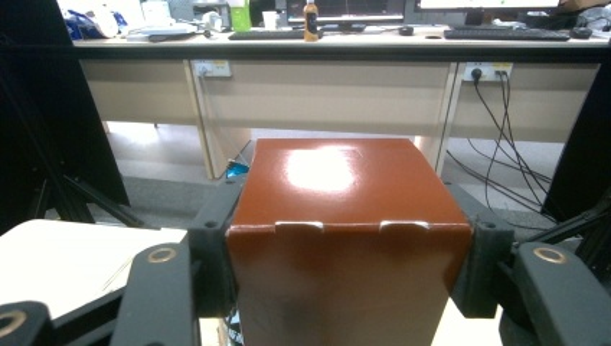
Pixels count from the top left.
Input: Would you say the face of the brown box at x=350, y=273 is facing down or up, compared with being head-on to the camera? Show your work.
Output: Normal (right, down, forward): (0.03, 0.51, -0.86)
Result: Down
